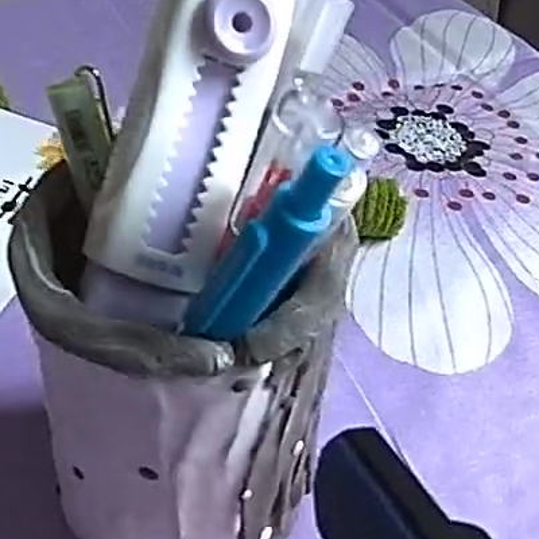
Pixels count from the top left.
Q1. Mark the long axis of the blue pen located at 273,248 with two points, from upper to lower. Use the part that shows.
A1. 344,149 and 198,344

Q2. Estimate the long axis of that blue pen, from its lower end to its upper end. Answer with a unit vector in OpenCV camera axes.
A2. (0.49, -0.62, -0.61)

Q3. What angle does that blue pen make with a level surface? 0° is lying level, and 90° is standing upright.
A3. 64°.

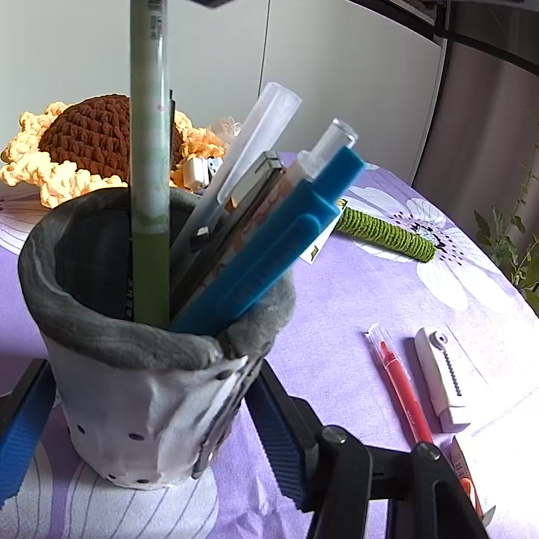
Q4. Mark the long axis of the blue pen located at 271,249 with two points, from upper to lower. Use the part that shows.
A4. 356,154 and 180,340

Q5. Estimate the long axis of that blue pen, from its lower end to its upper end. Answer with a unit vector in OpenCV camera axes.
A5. (0.65, -0.64, -0.41)

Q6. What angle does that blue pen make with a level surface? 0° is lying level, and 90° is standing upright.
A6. 64°.

